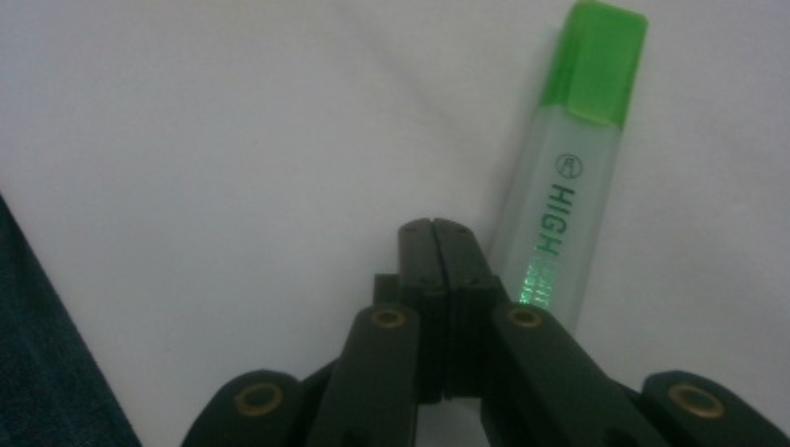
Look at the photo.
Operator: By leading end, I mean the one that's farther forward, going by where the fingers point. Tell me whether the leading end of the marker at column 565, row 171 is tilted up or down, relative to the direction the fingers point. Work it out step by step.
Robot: Ends: upper column 612, row 2; lower column 525, row 316
Axis, lower to upper (right, down, forward): [0.31, -0.94, 0.13]
Fingers: [-0.01, -0.29, 0.96]
Result: up
